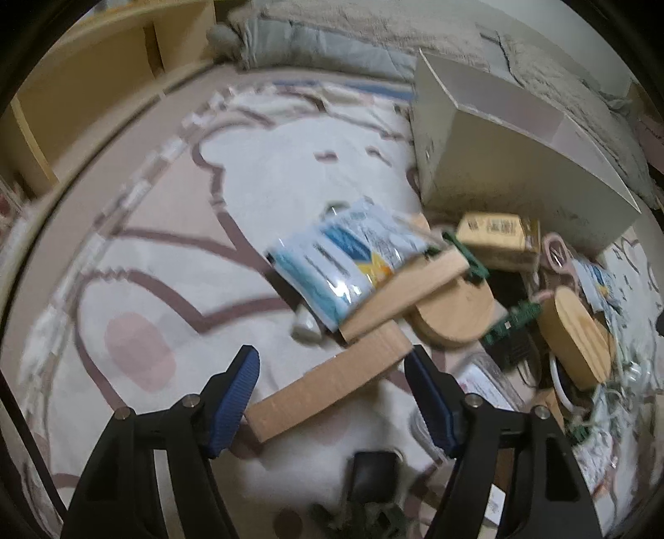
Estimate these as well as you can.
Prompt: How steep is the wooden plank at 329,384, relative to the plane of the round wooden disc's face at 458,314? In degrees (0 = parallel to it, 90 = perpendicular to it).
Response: 5°

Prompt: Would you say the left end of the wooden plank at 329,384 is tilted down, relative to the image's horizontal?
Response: yes

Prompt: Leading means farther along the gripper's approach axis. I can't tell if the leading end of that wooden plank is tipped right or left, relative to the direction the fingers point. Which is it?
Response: right

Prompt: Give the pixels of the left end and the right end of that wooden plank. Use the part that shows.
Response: 251,429 and 404,333

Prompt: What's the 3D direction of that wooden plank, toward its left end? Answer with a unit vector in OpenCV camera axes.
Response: x=-0.84, y=0.50, z=-0.22

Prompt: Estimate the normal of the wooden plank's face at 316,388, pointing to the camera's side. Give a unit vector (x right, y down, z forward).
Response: x=-0.10, y=-0.55, z=-0.83

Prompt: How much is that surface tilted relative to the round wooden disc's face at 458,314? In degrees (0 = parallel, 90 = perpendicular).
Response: 6°

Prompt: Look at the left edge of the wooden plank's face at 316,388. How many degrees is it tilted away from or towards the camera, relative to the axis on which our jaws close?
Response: away from the camera by 7°

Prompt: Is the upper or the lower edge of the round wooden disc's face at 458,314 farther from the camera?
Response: the upper edge

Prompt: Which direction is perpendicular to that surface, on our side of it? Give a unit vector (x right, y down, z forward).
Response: x=0.00, y=-0.53, z=-0.85

